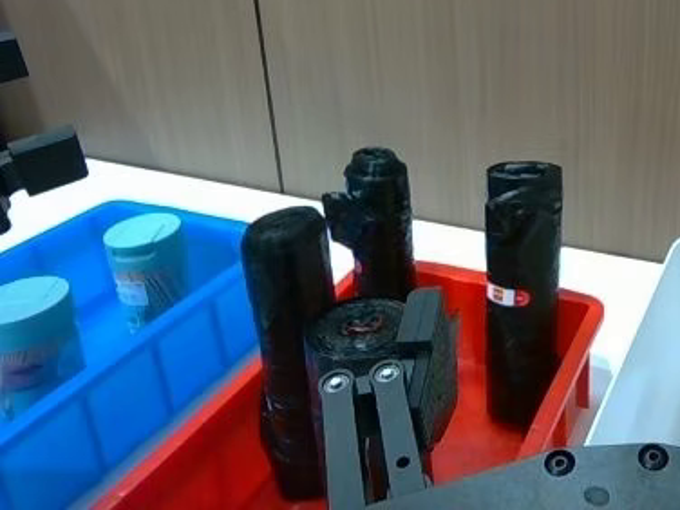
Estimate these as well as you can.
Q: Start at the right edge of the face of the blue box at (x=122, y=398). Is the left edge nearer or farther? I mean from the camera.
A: Nearer
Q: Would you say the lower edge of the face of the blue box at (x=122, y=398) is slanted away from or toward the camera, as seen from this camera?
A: Away
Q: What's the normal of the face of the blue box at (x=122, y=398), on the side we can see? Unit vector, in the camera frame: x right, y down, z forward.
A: [0.83, 0.25, -0.50]
